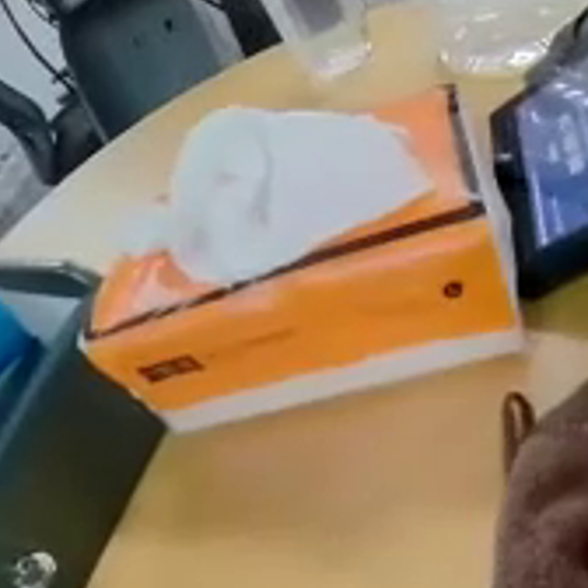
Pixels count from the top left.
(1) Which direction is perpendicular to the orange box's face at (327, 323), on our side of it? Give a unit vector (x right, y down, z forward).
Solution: (-0.09, 0.71, -0.70)
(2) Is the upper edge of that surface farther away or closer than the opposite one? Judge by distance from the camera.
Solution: Closer
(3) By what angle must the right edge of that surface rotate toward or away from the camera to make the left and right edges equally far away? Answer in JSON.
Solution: {"turn": "away", "degrees": 5}
